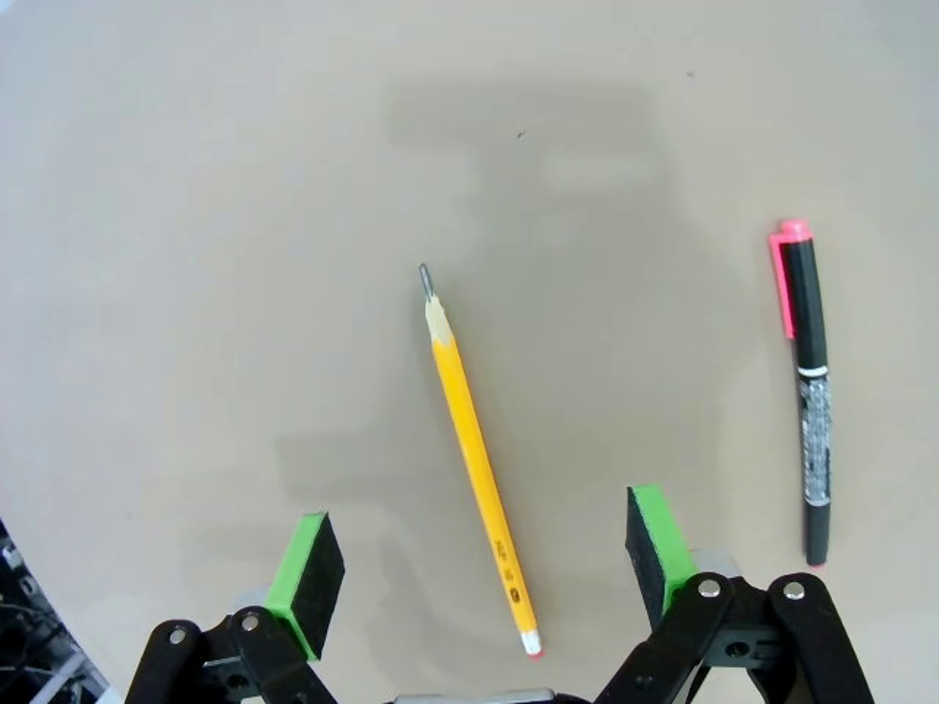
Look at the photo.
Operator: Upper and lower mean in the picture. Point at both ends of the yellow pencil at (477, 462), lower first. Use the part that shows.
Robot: (535, 658) and (421, 265)
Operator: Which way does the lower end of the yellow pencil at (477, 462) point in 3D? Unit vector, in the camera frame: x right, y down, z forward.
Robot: (0.26, 0.94, 0.22)
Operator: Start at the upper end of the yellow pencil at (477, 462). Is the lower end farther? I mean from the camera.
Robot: yes
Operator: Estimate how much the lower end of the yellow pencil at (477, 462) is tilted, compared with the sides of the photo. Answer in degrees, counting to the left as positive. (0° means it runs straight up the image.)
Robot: -16
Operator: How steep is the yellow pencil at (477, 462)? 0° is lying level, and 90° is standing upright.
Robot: 0°
